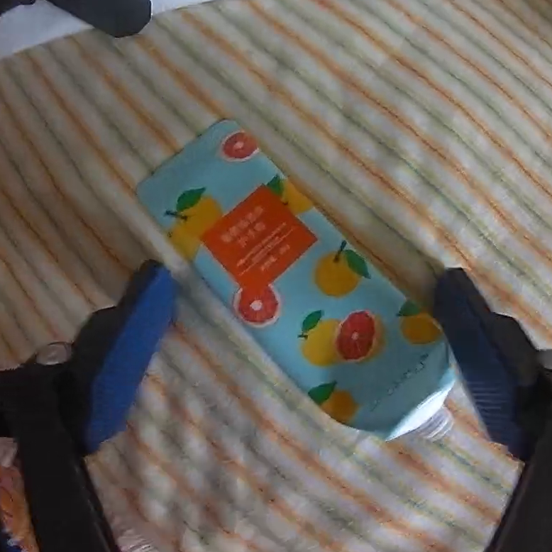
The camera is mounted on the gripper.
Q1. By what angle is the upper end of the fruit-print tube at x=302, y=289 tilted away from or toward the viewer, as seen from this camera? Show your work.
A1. Ends: upper x=181, y=149; lower x=430, y=421
Axis, lower to upper (right, down, forward): (-0.65, -0.74, 0.16)
Result: away from the viewer by 7 degrees

